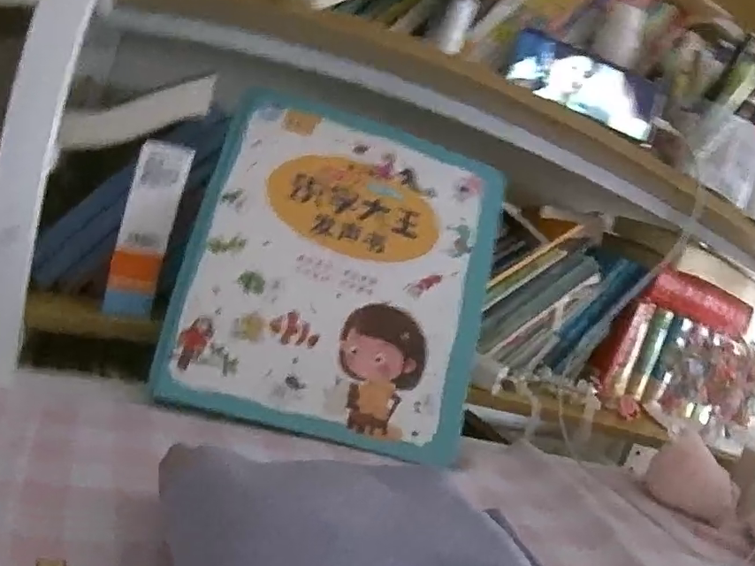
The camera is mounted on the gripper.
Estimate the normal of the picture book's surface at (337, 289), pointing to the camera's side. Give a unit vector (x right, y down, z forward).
[0.32, -0.32, -0.89]

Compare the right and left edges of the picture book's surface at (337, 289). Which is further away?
the right edge

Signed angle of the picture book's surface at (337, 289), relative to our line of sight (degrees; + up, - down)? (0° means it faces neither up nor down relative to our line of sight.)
19

